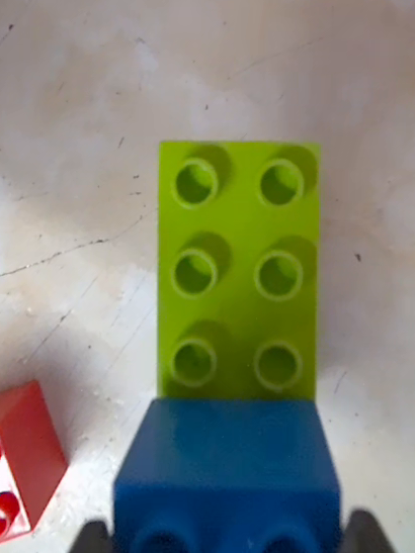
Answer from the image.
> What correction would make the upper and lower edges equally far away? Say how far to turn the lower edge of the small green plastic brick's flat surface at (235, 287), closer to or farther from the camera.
Turn it closer to the camera by 7°.
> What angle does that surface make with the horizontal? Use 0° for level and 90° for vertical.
4°.
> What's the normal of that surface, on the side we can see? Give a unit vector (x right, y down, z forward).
[-0.04, 0.10, -0.99]
